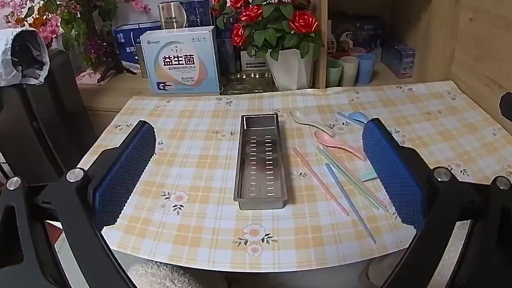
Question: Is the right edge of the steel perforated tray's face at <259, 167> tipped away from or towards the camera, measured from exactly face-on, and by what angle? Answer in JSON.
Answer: {"direction": "towards", "degrees": 4}

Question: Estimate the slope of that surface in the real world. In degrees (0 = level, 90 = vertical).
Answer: 0°

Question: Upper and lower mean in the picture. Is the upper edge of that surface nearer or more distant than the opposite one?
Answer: more distant

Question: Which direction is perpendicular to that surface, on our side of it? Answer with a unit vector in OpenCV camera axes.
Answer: (-0.06, -0.76, -0.65)

